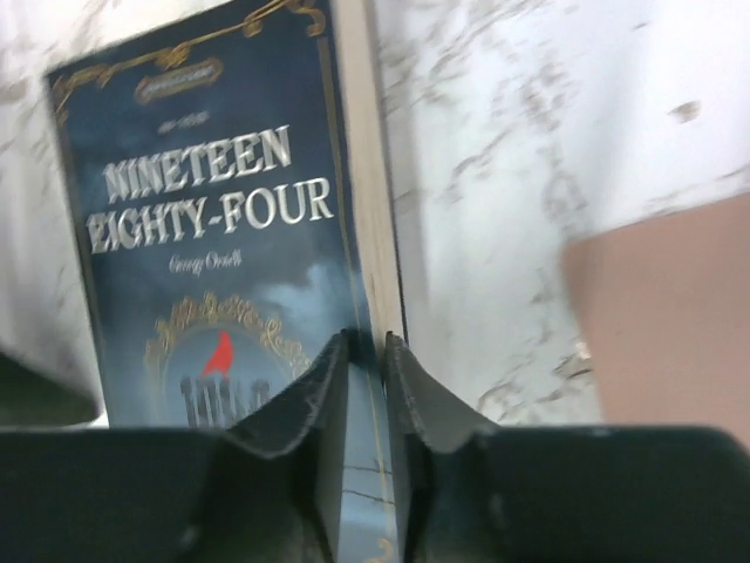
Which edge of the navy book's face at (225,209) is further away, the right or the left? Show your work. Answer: Normal (right, down, forward): x=-0.36, y=0.15, z=-0.92
Result: left
